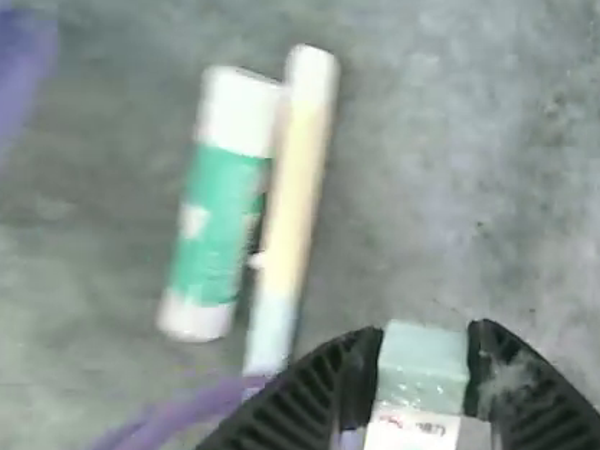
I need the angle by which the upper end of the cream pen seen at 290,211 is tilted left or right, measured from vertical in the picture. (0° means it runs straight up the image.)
right by 10°
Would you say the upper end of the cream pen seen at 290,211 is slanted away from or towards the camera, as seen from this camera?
towards
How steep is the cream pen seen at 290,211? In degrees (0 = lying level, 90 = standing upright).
0°
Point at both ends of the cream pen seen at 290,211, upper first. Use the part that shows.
319,47 and 261,374
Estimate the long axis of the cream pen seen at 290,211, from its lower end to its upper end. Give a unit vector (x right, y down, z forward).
x=0.17, y=-0.94, z=-0.29
